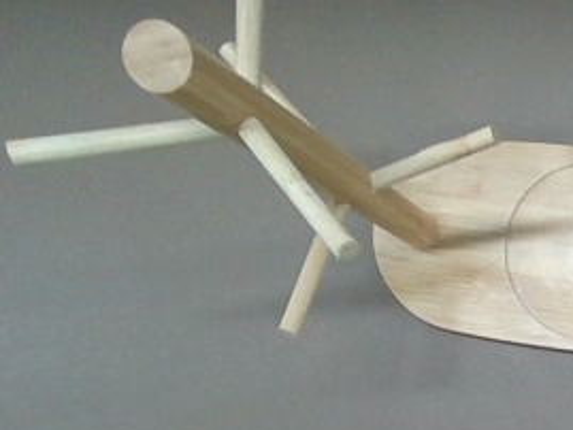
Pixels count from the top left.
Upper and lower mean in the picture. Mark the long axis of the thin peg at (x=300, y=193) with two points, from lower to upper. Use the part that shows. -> (x=352, y=257) and (x=244, y=122)
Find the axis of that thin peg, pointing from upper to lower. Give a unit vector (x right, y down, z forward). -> (0.43, 0.59, -0.69)
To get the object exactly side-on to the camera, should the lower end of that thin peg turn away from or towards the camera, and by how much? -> turn it 44° away from the camera
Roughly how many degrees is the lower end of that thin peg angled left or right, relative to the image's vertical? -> 38° right
